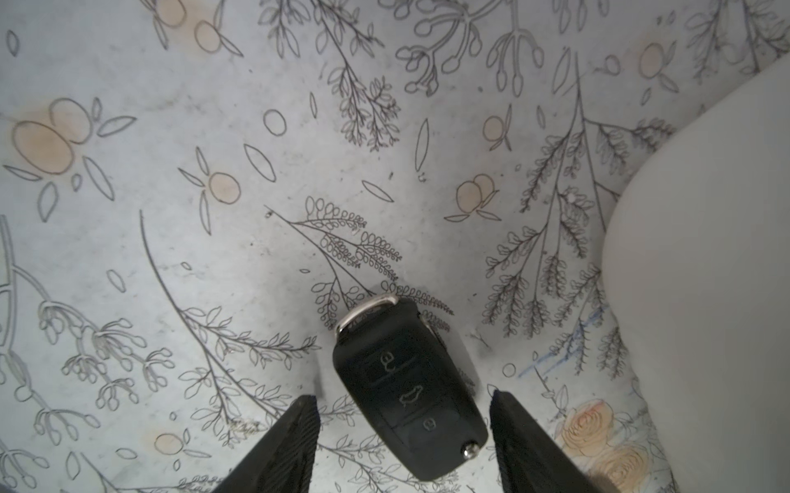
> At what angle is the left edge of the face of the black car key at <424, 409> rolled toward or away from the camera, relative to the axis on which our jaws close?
Toward the camera by 8 degrees.
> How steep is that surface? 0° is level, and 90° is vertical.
1 degree.
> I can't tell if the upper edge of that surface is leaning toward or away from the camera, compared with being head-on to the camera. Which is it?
Toward the camera.
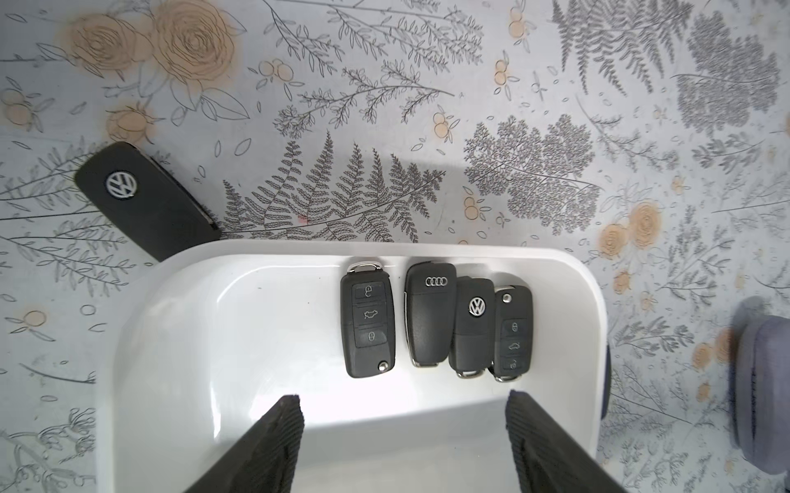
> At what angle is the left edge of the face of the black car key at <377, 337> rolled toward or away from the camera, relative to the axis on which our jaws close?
Toward the camera by 18 degrees.
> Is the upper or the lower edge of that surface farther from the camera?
The lower edge.
